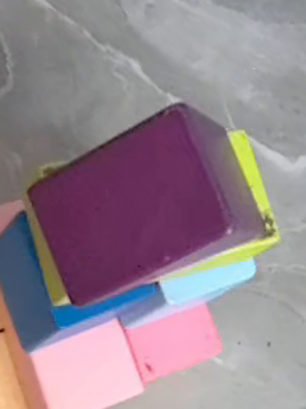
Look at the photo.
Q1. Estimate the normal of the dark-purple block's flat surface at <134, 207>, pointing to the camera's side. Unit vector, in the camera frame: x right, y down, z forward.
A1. [-0.29, -0.01, -0.96]

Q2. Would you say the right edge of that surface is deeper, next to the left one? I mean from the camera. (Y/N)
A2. N

